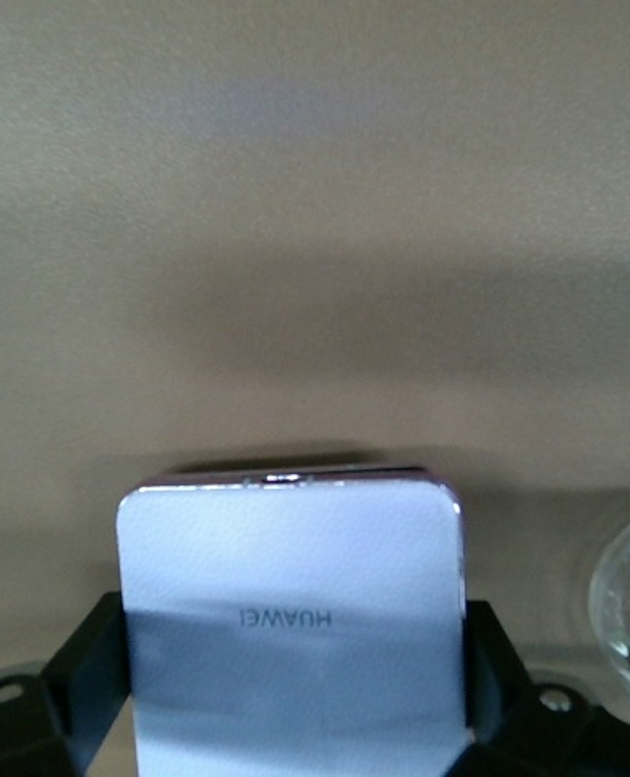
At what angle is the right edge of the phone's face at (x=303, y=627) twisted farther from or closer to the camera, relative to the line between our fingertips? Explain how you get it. Normal (right, down, forward): (-0.16, 0.03, -0.99)
Line between the fingertips: (1.00, -0.01, -0.04)
Result: 7 deg closer to the camera.
